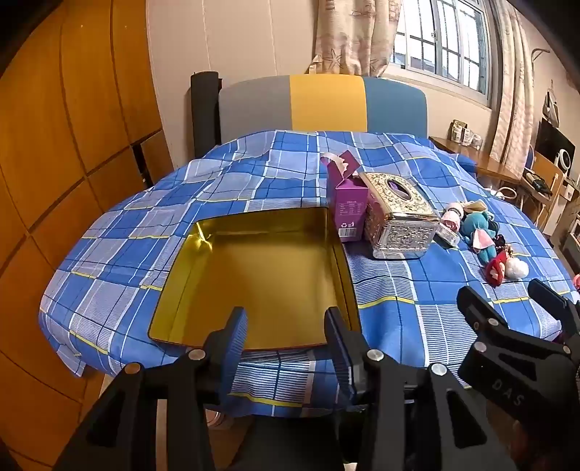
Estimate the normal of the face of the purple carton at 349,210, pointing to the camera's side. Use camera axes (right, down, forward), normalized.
[0.02, 0.61, -0.79]
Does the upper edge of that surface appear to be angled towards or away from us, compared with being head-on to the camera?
towards
